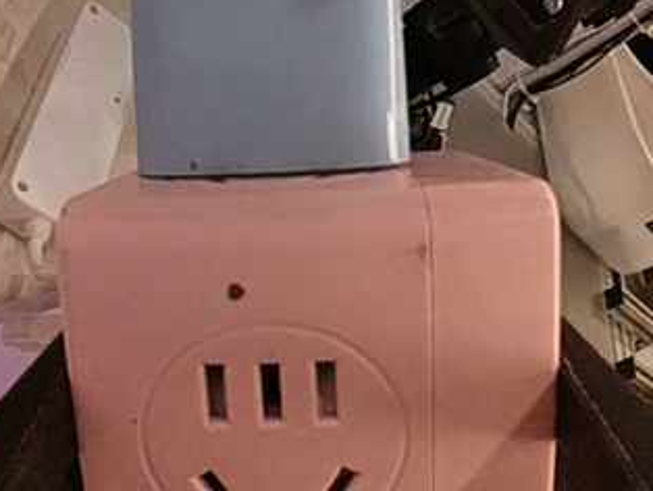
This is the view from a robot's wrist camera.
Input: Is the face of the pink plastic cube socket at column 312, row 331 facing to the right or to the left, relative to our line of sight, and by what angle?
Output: 3 deg right
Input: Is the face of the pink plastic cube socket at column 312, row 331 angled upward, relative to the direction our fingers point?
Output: yes
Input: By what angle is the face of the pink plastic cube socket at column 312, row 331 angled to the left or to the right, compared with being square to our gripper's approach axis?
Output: 3 deg right
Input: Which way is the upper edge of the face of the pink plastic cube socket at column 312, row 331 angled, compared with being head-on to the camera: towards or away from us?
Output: towards
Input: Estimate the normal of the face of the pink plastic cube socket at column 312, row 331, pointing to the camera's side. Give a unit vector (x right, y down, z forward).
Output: (0.07, 0.17, -0.98)
